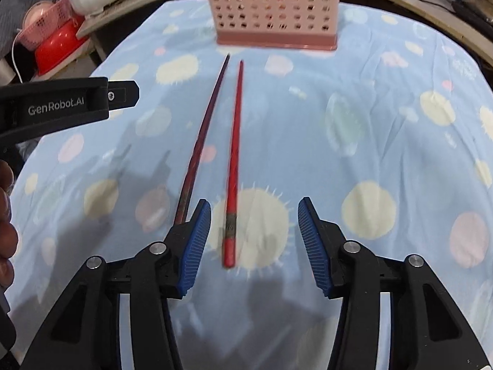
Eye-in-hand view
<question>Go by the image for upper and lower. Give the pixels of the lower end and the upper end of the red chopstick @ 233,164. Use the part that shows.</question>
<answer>228,268 and 242,60</answer>
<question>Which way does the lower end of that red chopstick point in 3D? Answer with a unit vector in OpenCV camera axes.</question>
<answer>(-0.02, 0.89, -0.46)</answer>
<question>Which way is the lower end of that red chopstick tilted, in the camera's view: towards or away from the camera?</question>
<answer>towards</answer>
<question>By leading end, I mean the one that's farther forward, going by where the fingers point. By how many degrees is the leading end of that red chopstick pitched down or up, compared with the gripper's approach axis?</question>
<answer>39° up</answer>
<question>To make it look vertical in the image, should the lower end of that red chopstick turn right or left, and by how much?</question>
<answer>turn it 4° right</answer>
